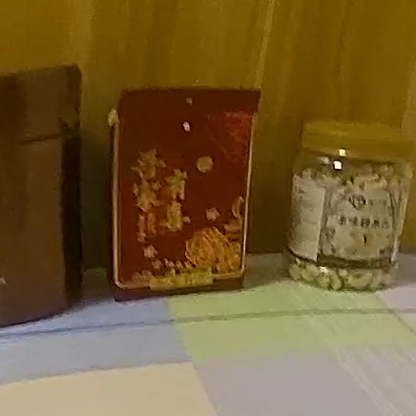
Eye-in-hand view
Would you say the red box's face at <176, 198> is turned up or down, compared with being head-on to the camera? down
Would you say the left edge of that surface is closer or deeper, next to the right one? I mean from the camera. closer
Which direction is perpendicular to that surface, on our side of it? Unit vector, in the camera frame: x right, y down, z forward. (0.24, 0.22, -0.94)
